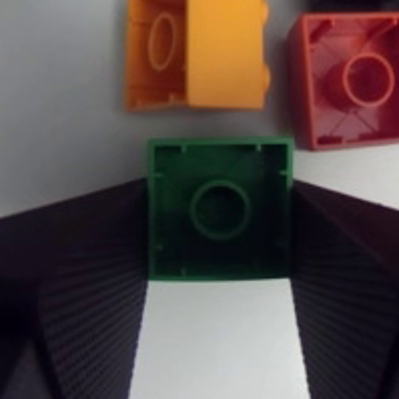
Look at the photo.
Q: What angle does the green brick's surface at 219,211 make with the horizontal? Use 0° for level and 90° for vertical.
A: 5°.
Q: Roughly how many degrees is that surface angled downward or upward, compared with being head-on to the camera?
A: 12° downward.
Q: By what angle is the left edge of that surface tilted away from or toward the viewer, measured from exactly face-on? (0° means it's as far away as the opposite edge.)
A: 1° away from the viewer.
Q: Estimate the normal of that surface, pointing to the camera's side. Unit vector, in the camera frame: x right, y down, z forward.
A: x=-0.06, y=0.19, z=-0.98
